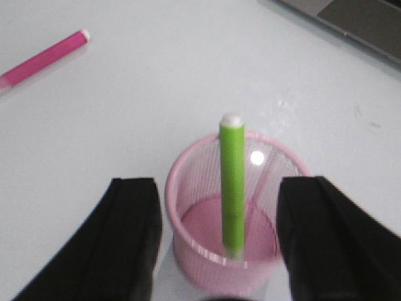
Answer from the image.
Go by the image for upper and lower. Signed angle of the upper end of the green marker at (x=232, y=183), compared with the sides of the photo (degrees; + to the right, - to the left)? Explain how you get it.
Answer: Ends: upper (x=231, y=114); lower (x=233, y=259)
Result: -1
